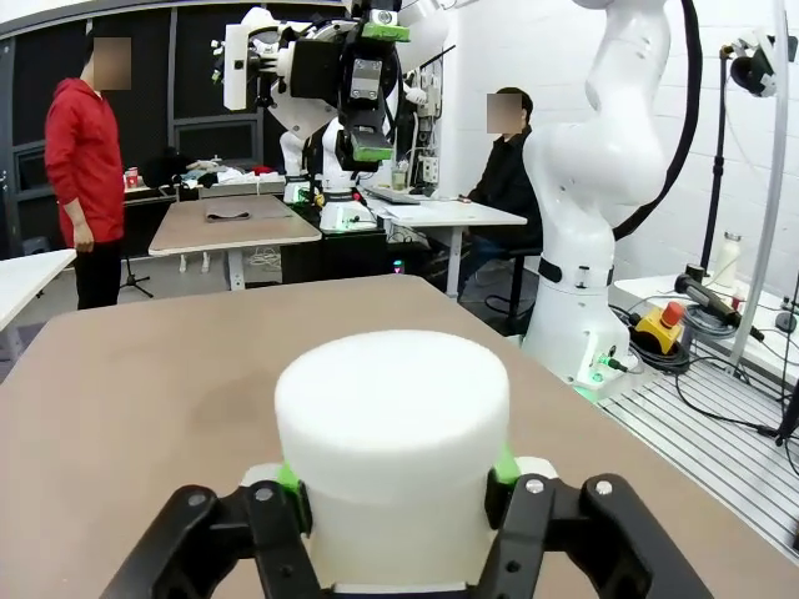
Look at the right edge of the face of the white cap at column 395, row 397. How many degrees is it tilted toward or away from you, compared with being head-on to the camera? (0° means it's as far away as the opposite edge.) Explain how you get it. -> Normal (right, down, forward): x=-0.01, y=-0.93, z=-0.36
Result: 2° toward me
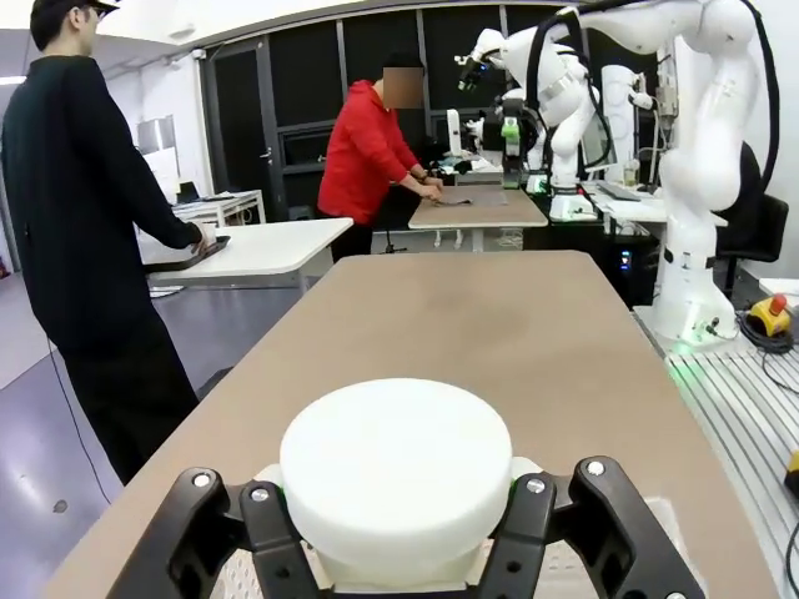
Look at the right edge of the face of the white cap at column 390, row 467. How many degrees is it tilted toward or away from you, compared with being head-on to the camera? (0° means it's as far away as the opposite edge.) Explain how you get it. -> Normal (right, down, forward): x=-0.07, y=-0.89, z=-0.45
Result: 6° toward me
